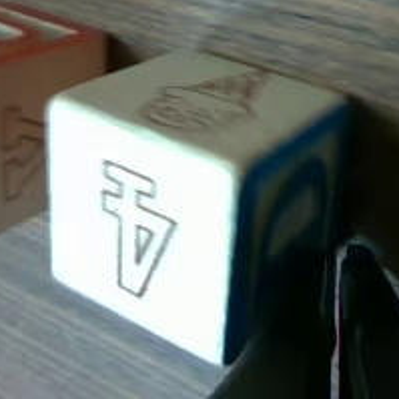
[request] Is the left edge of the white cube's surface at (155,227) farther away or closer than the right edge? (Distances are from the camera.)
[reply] farther away
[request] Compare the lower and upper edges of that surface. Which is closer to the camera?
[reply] upper
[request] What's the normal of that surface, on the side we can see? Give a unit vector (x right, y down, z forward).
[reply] [-0.60, 0.38, -0.70]
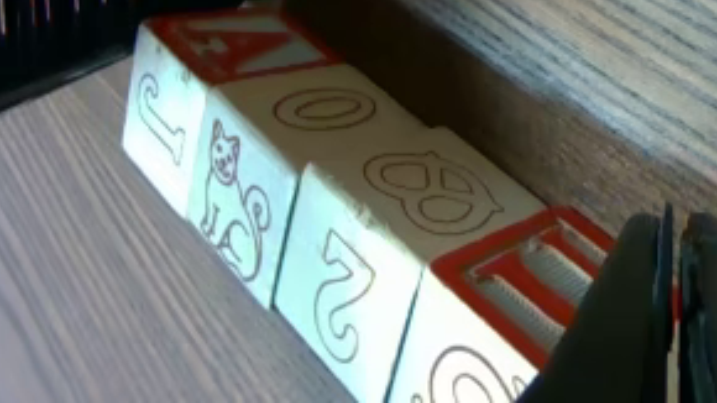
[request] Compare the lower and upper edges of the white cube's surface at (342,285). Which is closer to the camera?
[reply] upper
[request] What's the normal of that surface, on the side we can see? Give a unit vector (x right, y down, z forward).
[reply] [-0.80, 0.22, -0.55]
